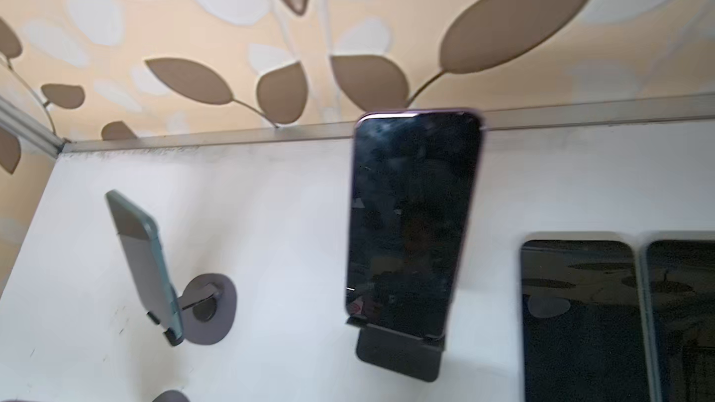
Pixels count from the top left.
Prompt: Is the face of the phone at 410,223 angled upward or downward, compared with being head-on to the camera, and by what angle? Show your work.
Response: Normal (right, down, forward): x=-0.25, y=0.32, z=-0.91
Result: Downward by 22 degrees.

